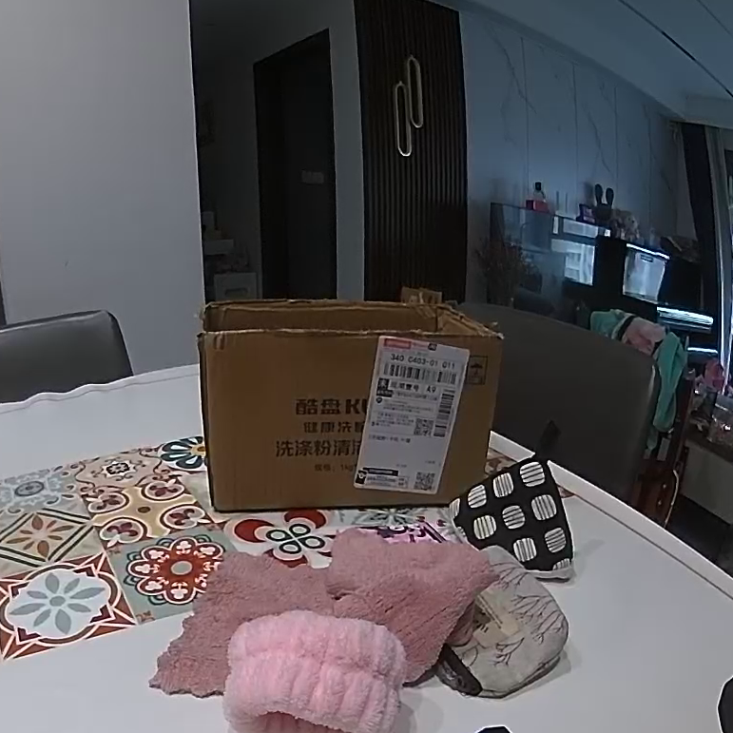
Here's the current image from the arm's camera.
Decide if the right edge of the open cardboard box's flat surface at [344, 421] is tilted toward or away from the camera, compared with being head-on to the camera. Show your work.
Normal (right, down, forward): (0.22, 0.27, -0.94)
Result: Away
